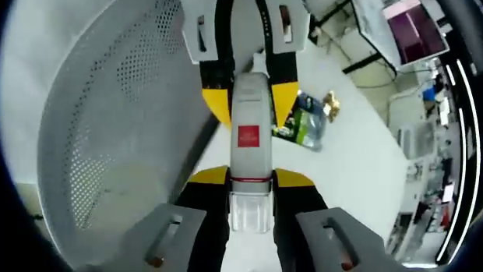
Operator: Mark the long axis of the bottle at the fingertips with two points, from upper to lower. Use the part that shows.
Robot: [251, 72] and [251, 232]
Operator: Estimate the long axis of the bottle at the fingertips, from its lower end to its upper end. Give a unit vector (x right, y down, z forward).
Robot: [0.02, -0.98, 0.18]
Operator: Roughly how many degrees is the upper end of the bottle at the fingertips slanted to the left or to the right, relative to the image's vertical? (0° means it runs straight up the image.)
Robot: 0°
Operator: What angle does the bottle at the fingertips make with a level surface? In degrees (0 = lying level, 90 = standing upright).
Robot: 7°
